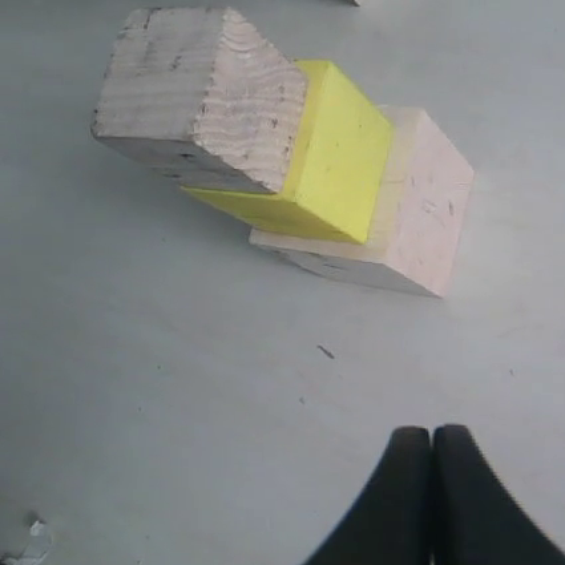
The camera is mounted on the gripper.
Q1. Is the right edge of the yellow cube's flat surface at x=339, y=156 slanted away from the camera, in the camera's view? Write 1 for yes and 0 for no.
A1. 1

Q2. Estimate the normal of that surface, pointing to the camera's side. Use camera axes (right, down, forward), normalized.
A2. x=0.78, y=0.14, z=-0.62

